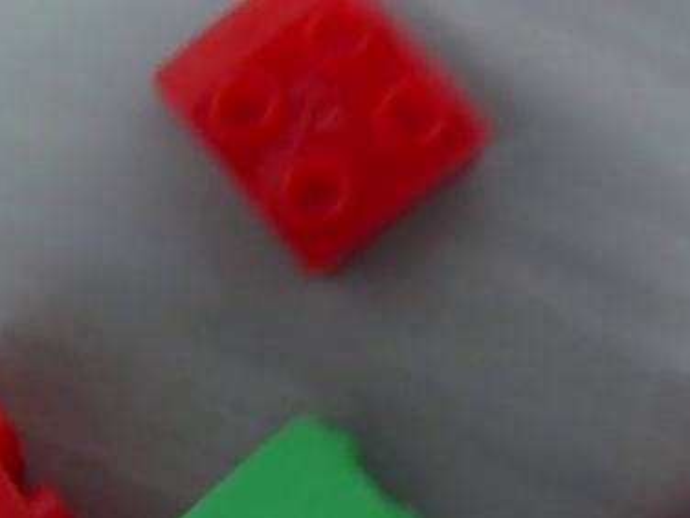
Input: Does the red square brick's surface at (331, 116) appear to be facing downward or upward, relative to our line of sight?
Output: up
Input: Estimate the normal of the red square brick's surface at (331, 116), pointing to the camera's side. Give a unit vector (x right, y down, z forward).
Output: (0.01, -0.15, -0.99)
